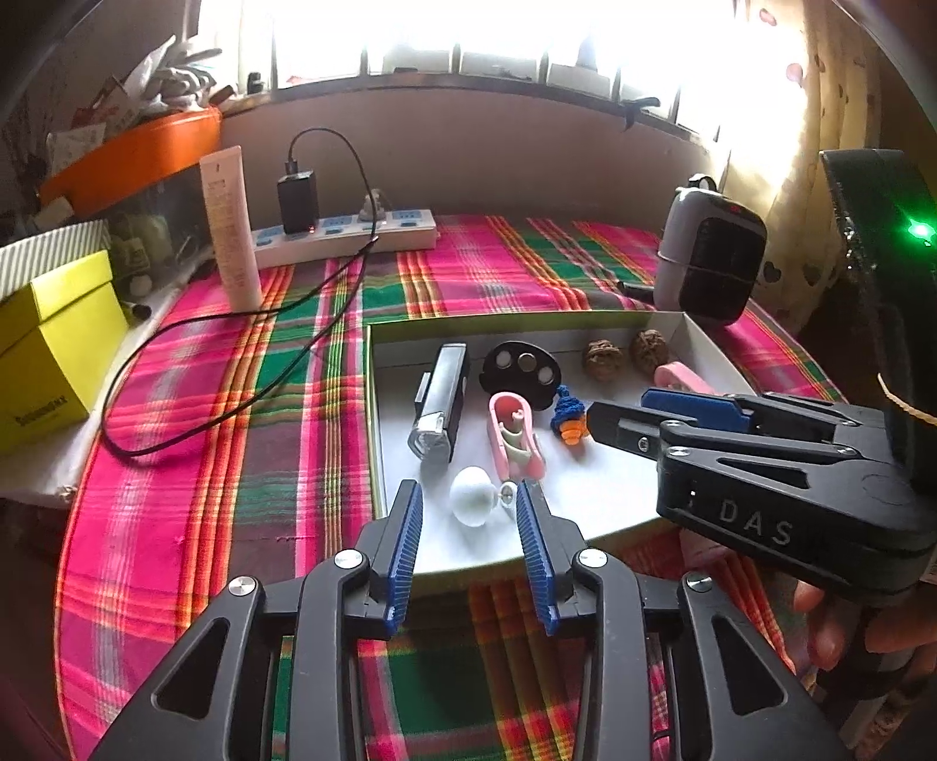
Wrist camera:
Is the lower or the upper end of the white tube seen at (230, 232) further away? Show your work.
Ends: lower (249, 312); upper (218, 151)
Axis, upper to lower (right, down, forward): x=-0.02, y=0.79, z=0.61
Result: lower

